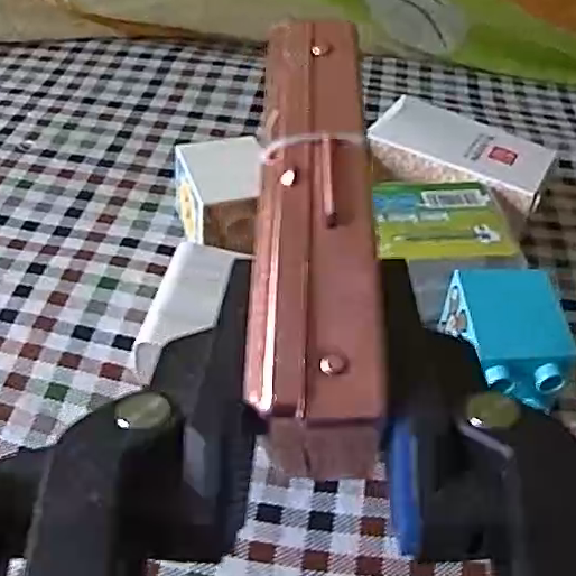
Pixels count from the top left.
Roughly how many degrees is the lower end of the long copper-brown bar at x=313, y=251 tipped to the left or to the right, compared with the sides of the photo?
2° right
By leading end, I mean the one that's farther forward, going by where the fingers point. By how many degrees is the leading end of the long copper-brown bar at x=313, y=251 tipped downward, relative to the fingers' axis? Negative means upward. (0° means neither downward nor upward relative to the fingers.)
-32
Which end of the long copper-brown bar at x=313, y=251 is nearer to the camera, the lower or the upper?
Lower
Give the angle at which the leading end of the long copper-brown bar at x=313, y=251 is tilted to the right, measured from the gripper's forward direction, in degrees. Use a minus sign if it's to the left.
-1
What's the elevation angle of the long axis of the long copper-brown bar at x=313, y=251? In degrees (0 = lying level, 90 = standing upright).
17°
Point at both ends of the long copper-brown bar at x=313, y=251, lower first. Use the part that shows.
x=320, y=480 and x=307, y=21
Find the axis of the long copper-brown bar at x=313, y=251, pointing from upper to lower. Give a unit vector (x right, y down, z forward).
x=0.00, y=0.89, z=-0.46
